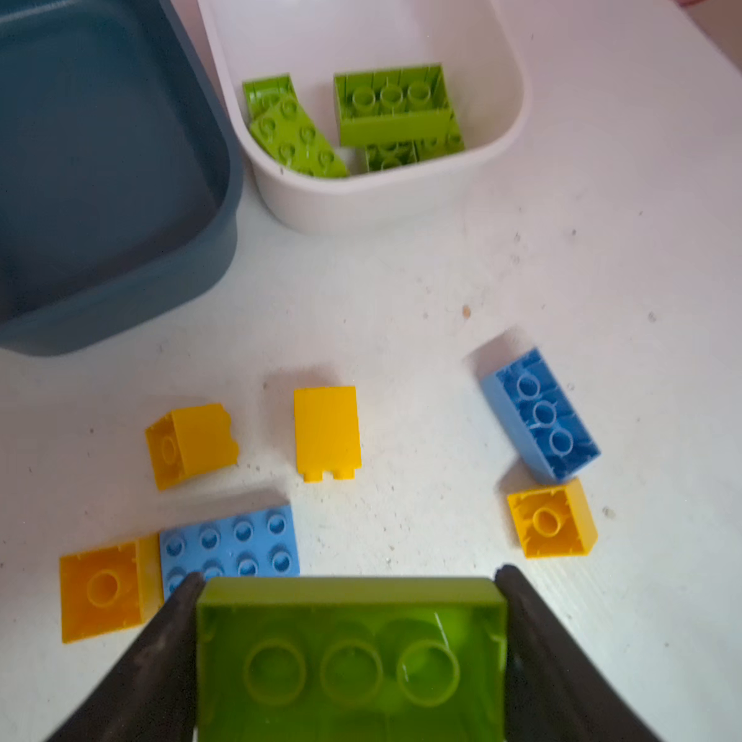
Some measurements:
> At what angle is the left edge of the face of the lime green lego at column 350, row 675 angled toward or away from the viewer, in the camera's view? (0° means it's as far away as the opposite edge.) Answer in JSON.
{"direction": "toward", "degrees": 4}
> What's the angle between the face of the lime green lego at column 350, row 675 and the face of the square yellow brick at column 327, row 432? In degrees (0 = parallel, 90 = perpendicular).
8 deg
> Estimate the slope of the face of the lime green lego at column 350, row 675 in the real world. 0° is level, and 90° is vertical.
8 deg
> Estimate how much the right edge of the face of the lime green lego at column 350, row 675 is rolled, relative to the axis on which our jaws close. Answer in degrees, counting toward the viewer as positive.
-1
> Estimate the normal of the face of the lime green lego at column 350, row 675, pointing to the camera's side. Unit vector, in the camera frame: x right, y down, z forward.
x=0.11, y=-0.10, z=-0.99
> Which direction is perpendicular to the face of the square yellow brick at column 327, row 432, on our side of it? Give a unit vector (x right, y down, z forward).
x=0.16, y=-0.22, z=-0.96
